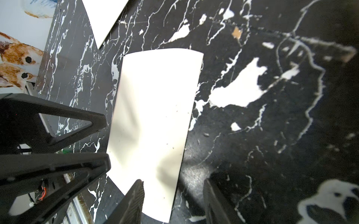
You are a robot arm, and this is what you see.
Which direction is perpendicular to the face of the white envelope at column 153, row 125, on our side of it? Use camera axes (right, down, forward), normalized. x=-0.46, y=-0.09, z=-0.88
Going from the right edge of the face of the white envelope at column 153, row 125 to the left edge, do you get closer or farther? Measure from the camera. Farther.
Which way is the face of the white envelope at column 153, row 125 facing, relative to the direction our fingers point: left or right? Left.
